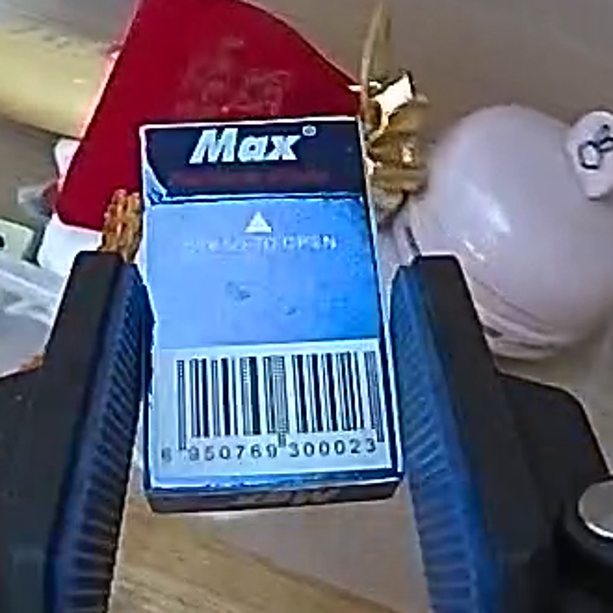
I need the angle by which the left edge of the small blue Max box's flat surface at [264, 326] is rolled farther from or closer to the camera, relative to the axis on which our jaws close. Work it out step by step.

Normal (right, down, forward): (0.05, -0.36, -0.93)
Line between the fingertips: (1.00, 0.00, 0.05)
Result: 1 deg closer.

